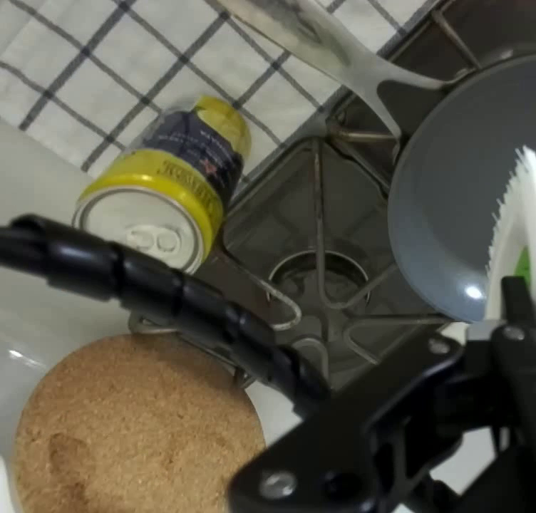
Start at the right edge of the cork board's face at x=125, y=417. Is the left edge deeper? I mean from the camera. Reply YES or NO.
NO
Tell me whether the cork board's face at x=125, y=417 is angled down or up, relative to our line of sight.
up
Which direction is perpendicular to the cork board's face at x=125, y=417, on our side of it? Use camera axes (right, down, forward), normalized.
(0.64, -0.39, -0.66)
